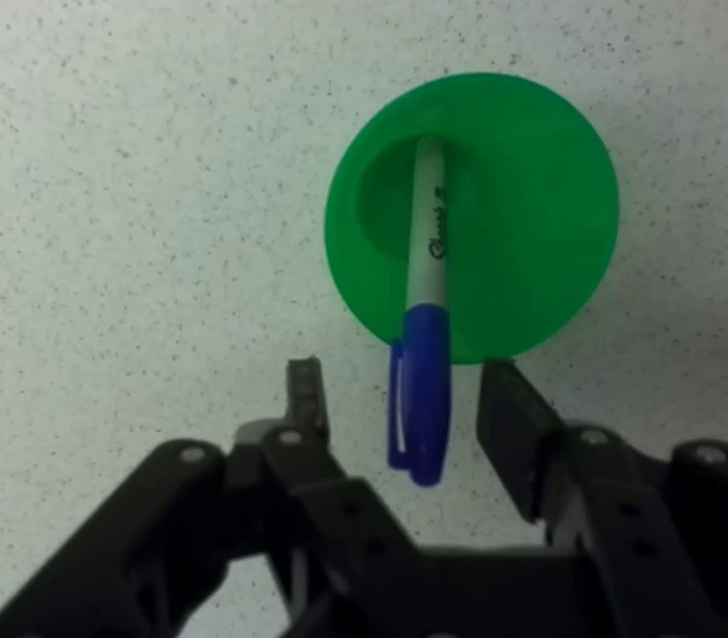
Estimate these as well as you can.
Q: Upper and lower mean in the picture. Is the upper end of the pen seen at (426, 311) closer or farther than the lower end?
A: farther
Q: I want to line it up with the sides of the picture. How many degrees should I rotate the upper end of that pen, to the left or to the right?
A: turn it left by 3°
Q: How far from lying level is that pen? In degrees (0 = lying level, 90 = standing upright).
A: 54°
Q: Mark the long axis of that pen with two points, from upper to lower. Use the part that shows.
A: (434, 135) and (418, 484)
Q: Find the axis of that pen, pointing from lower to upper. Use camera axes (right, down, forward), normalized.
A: (0.09, -0.77, 0.63)
